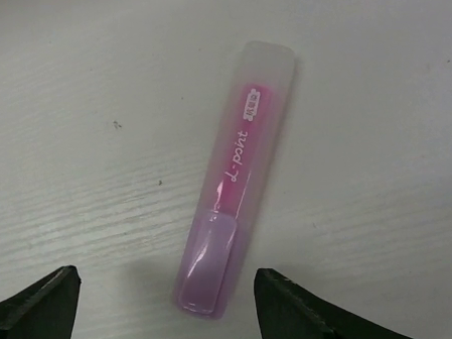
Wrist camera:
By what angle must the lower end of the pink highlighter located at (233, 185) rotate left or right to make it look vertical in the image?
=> turn it 16° right
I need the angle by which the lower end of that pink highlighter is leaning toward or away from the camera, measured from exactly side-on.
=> 1° toward
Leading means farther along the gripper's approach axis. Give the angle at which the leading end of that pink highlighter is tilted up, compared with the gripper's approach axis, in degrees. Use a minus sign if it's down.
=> 48
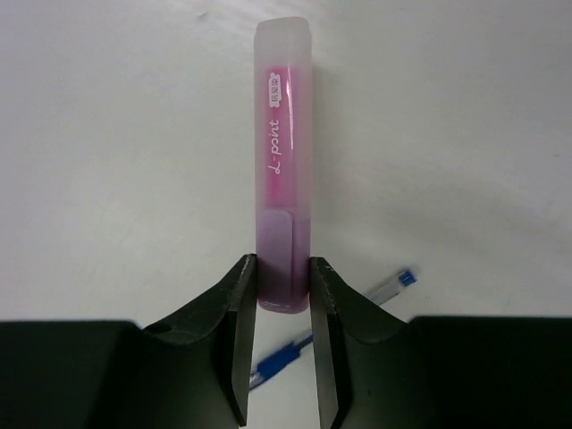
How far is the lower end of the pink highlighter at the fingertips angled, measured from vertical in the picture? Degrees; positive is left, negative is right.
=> -2
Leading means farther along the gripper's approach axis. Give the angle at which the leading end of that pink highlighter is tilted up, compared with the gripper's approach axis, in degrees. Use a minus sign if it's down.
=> 47
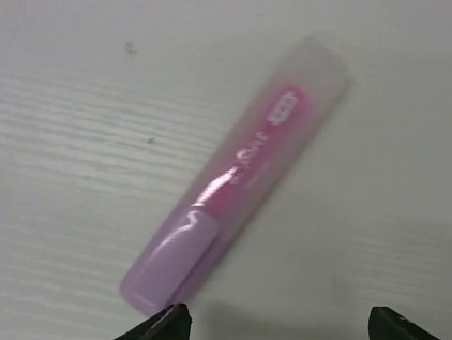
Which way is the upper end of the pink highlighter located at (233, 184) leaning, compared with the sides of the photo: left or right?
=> right
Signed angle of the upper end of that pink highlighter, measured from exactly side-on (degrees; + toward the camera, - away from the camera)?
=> 0
